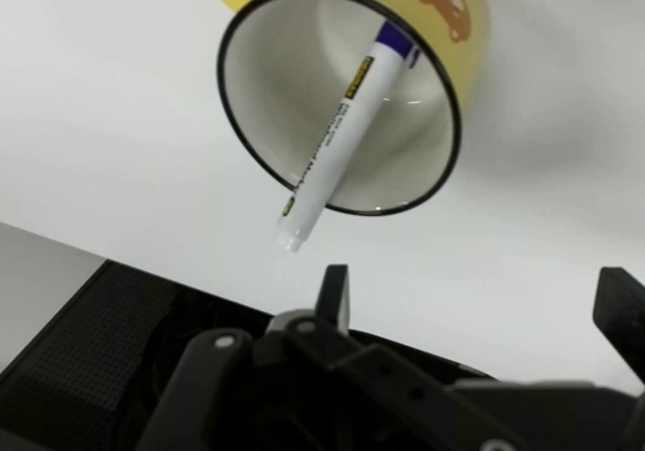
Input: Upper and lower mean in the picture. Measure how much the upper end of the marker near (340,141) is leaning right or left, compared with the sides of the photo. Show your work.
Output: Ends: upper (400,29); lower (284,248)
Result: Right by 28°
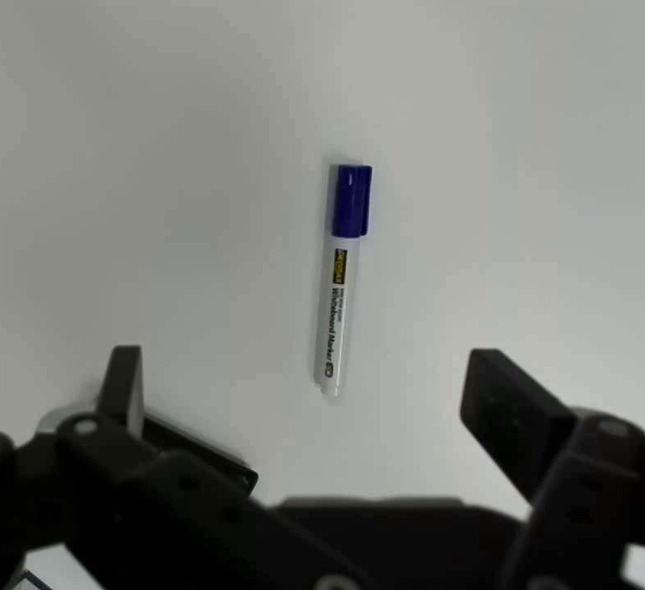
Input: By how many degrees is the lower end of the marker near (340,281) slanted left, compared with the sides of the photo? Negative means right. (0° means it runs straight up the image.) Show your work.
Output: Ends: lower (328,395); upper (353,165)
Result: 6
